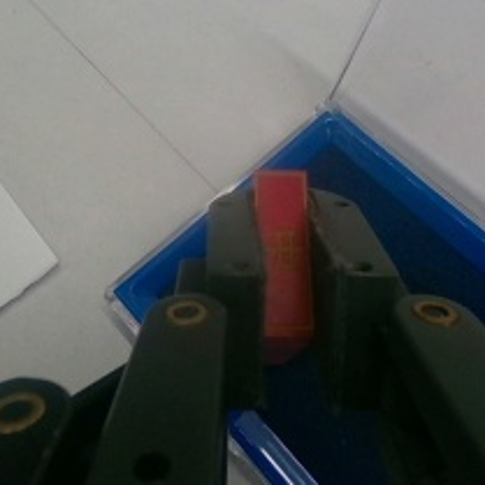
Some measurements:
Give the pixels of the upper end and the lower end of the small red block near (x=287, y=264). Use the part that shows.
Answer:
(x=281, y=169) and (x=292, y=362)
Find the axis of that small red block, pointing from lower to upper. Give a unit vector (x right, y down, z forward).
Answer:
[-0.02, -0.92, 0.40]
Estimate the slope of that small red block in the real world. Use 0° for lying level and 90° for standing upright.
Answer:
3°
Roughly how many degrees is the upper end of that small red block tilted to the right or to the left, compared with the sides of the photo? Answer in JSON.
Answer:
{"direction": "left", "degrees": 3}
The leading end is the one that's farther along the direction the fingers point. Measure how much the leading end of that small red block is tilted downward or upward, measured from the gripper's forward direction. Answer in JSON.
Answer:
{"direction": "up", "degrees": 45}
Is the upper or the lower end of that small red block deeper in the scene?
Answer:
upper
